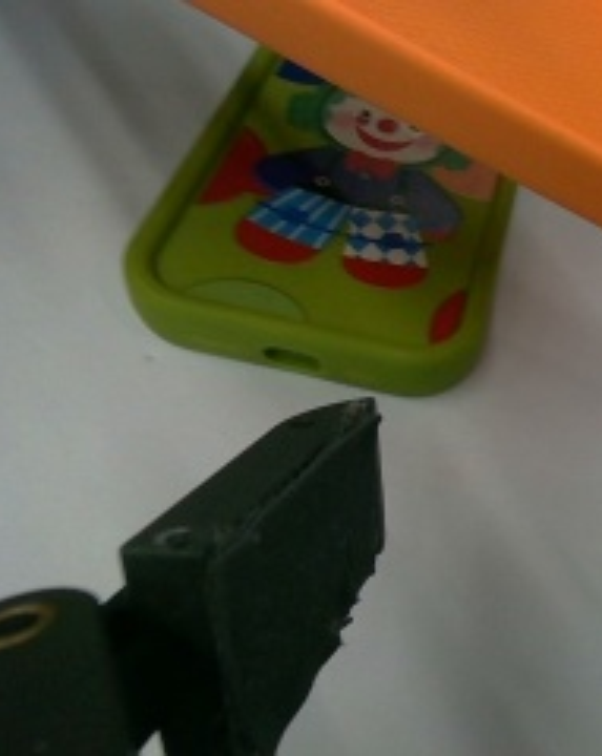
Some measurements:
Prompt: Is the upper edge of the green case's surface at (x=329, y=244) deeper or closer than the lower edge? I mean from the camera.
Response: deeper

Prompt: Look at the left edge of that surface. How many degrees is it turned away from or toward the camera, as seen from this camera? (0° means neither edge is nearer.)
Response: away by 2°

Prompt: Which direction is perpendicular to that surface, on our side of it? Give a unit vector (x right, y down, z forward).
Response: [-0.08, -0.52, -0.85]

